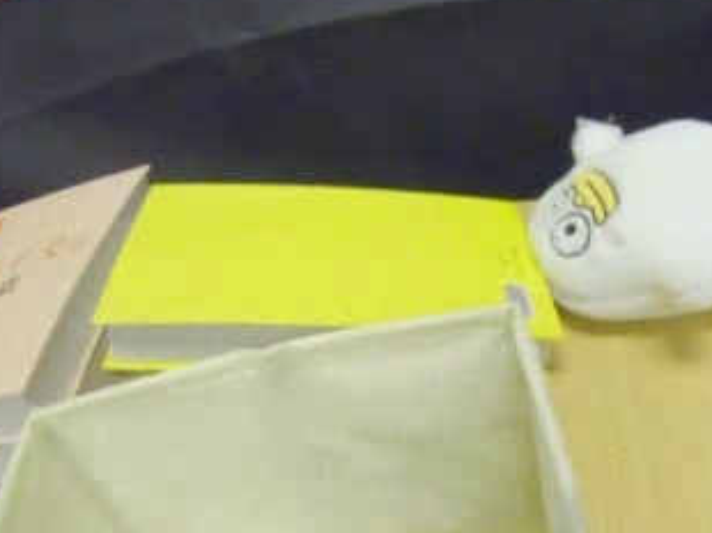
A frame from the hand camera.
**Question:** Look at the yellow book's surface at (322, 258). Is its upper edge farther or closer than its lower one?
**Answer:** farther

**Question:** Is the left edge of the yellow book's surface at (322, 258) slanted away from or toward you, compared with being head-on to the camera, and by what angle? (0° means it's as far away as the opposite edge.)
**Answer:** toward by 7°

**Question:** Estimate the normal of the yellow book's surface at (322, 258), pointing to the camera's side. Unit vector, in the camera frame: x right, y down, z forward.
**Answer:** (0.11, -0.81, -0.58)

